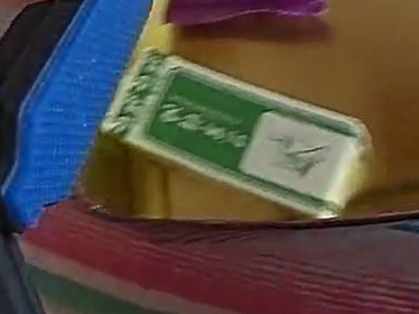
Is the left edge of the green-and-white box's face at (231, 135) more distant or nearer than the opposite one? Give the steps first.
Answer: Normal (right, down, forward): (-0.24, -0.20, -0.95)
Result: more distant
